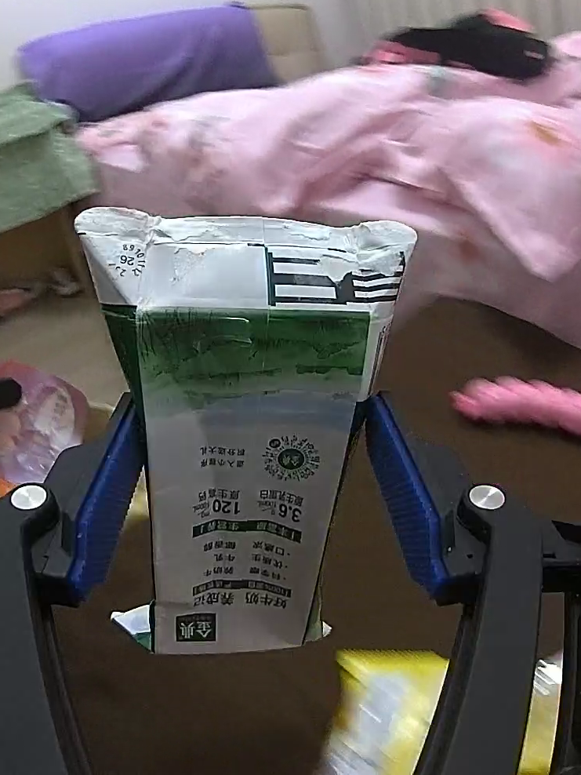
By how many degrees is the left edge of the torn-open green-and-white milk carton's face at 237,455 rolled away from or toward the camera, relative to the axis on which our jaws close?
Toward the camera by 5°.

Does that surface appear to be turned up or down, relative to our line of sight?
Down.

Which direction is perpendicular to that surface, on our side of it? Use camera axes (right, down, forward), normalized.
[0.16, 0.43, -0.89]

